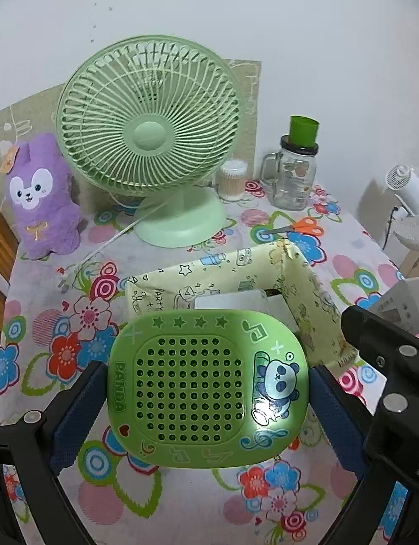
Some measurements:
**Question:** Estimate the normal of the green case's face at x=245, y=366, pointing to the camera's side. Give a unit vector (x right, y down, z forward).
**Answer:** x=0.01, y=-0.42, z=-0.91

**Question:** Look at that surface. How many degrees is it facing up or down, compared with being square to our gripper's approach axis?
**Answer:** 35° up

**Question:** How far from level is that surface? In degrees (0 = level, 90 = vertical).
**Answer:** 16°

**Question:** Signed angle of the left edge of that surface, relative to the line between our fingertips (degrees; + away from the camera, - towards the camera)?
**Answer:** 1

